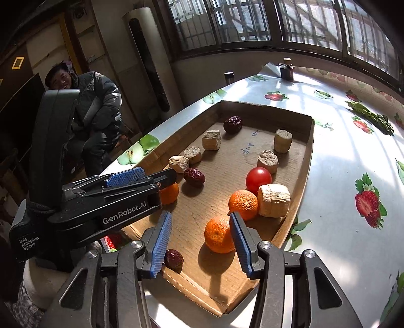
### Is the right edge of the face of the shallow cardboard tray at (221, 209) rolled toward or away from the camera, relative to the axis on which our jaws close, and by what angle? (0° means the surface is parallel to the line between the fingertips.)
13° toward the camera.

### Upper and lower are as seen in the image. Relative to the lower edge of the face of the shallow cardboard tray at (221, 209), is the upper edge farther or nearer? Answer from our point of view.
Farther.

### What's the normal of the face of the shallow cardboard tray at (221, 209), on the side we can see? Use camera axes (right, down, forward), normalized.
x=-0.22, y=-0.71, z=-0.67

